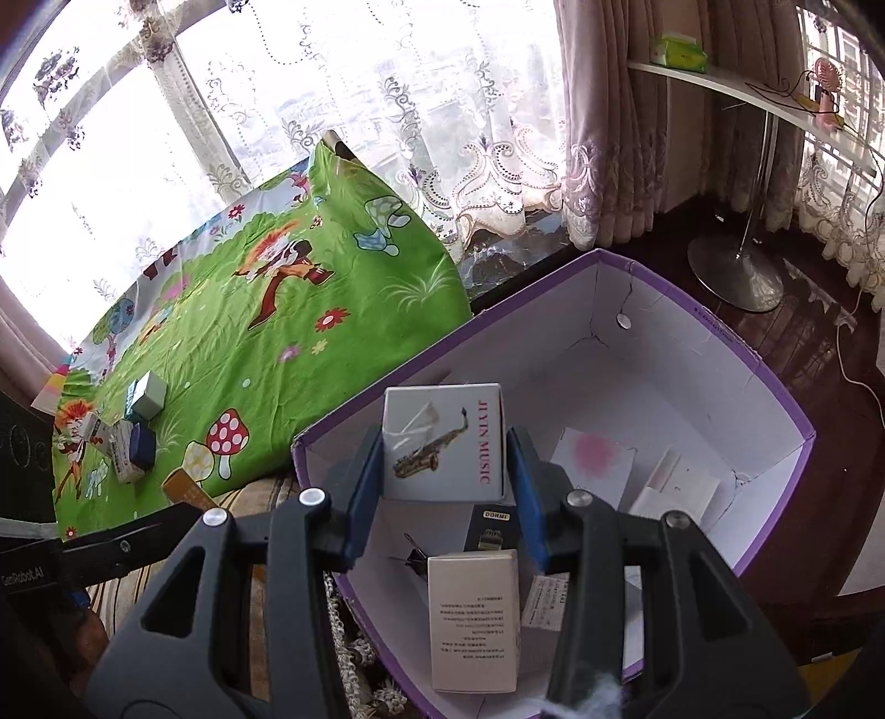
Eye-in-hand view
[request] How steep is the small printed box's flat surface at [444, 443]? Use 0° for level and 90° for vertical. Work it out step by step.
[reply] Normal (right, down, forward): [-0.19, -0.39, -0.90]
Up: [-0.28, -0.55, -0.79]
Result: 12°.
